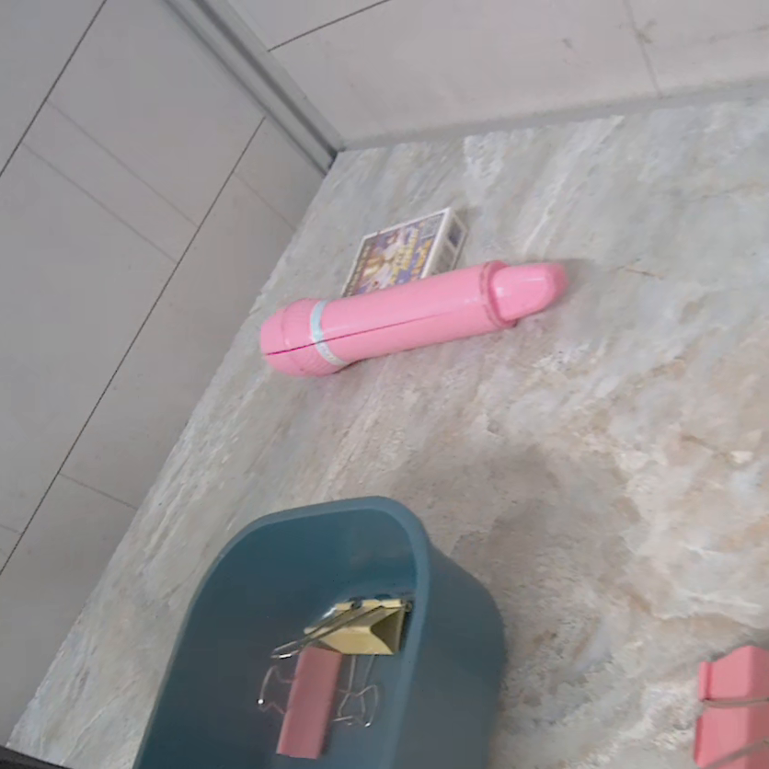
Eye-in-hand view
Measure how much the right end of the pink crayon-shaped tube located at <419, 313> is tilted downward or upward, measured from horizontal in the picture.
up by 14°
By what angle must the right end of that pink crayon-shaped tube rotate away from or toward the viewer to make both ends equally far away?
turn it away from the viewer by 44°
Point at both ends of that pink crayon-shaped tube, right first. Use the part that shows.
<566, 278> and <263, 352>
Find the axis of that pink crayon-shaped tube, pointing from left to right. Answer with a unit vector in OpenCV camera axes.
[0.68, -0.14, -0.72]
